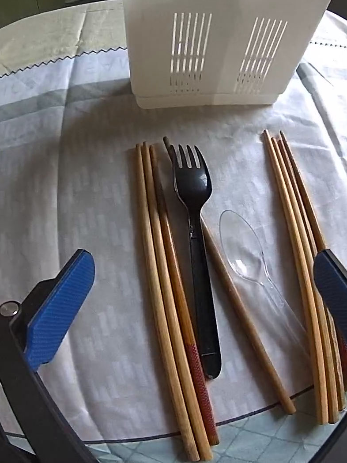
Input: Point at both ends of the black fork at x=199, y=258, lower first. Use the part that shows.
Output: x=212, y=378 and x=187, y=135
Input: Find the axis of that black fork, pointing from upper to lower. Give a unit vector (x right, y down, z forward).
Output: x=0.08, y=0.98, z=-0.17
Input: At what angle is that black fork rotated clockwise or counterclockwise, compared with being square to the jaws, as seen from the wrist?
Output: counterclockwise by 7°
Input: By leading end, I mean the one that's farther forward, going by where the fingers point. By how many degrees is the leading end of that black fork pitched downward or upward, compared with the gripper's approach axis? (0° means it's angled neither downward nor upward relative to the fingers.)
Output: upward by 54°
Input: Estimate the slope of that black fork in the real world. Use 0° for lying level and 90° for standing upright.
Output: 5°
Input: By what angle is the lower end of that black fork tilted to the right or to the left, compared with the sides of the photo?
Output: to the right by 6°
